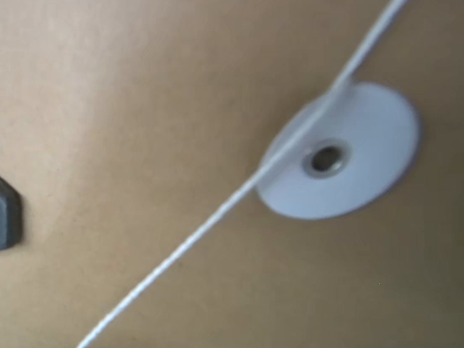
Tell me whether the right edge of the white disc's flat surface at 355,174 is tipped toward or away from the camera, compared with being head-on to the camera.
Away from the camera
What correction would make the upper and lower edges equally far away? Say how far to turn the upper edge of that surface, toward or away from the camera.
Turn it away from the camera by 17 deg
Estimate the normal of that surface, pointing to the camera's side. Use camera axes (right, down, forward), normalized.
x=0.09, y=0.25, z=-0.96
